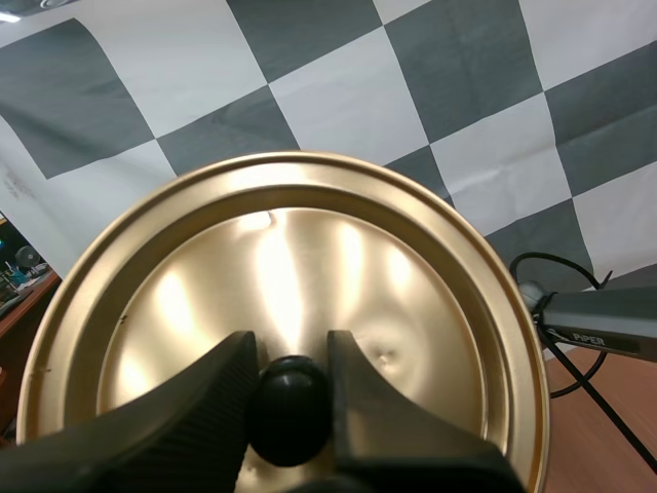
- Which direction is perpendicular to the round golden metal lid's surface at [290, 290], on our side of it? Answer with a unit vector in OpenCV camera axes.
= [0.01, -0.16, -0.99]
